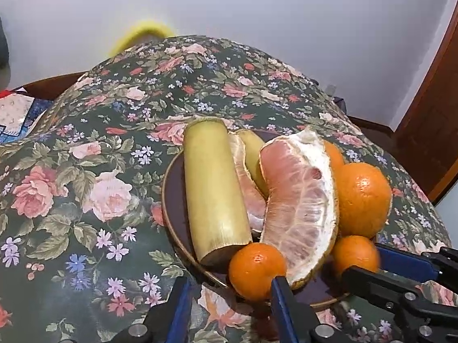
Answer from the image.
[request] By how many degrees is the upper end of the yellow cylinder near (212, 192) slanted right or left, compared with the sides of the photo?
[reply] Left by 9°.
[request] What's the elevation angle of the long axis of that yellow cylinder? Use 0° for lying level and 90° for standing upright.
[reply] 14°.
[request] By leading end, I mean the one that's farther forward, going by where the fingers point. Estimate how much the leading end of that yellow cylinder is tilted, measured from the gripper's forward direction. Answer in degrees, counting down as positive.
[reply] -50
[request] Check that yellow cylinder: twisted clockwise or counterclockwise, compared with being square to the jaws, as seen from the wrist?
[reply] Counterclockwise.
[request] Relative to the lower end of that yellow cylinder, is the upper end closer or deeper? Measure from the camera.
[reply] Deeper.
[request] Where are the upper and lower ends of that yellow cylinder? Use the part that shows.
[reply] (201, 118) and (224, 265)
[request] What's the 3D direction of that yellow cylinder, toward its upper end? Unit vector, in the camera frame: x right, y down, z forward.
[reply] (-0.16, -0.80, 0.57)
